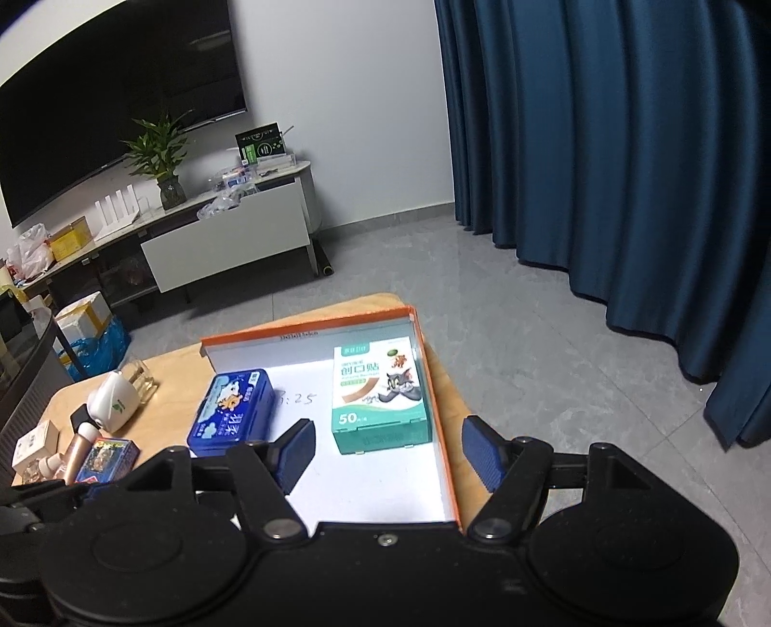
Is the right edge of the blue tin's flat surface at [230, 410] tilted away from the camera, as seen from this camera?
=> No
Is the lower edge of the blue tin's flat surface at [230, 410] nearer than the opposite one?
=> Yes
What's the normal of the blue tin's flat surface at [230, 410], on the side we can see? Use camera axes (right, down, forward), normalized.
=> x=-0.14, y=-0.84, z=-0.53
